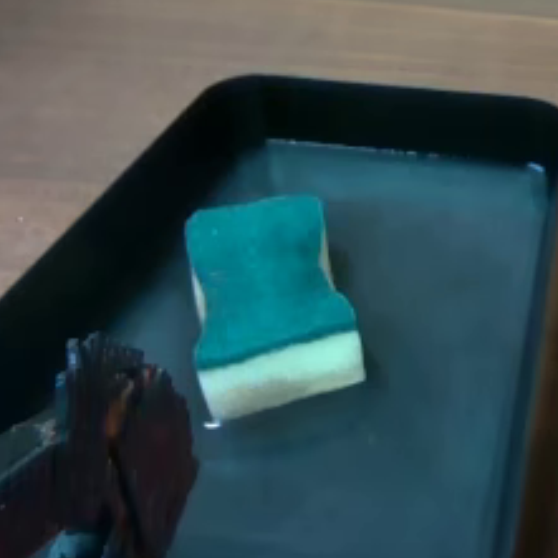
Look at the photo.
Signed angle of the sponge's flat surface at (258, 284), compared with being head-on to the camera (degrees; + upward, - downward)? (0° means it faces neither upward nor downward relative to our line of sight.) 49
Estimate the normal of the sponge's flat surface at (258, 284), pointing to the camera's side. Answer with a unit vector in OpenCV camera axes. (-0.17, -0.75, -0.64)
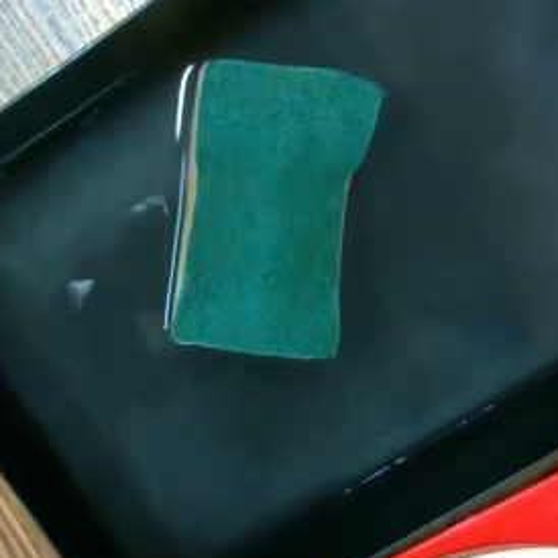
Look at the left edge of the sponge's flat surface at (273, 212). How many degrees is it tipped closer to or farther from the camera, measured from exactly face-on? Closer by 6°.
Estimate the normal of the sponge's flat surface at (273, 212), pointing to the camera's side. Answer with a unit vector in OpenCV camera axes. (0.10, 0.08, -0.99)
